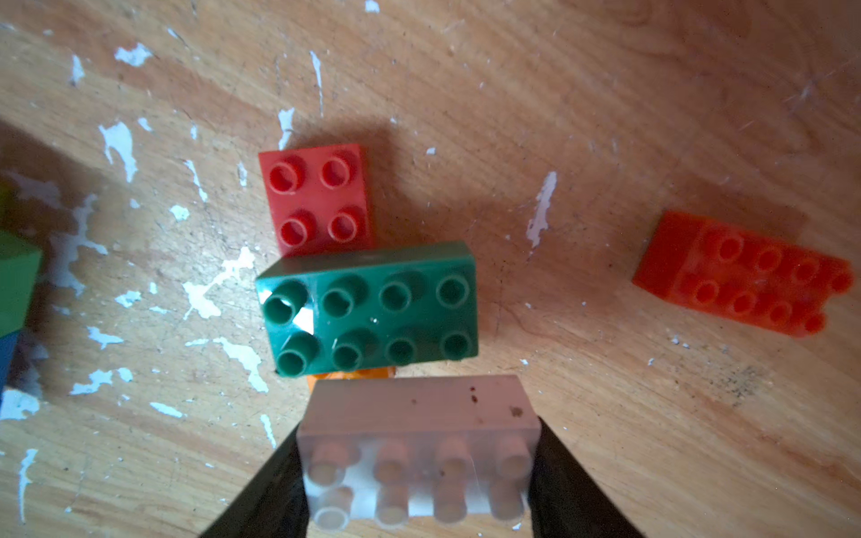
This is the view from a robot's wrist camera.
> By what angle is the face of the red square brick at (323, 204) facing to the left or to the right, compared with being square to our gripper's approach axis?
to the right by 5 degrees
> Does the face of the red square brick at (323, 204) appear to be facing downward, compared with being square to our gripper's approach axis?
no
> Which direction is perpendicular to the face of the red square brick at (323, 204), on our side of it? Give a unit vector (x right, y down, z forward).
x=0.10, y=0.31, z=-0.94
